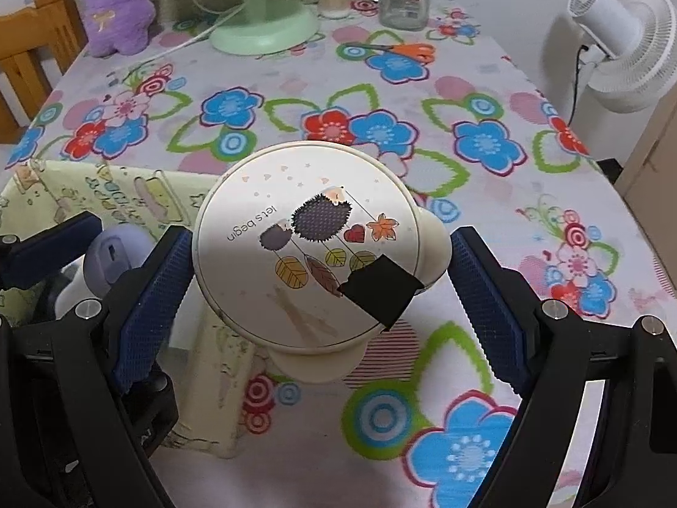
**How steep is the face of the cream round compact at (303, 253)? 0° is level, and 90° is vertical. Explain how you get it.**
Normal (right, down, forward): [0.03, -0.35, -0.94]
Up: [-0.01, -0.50, -0.87]
Result: 10°

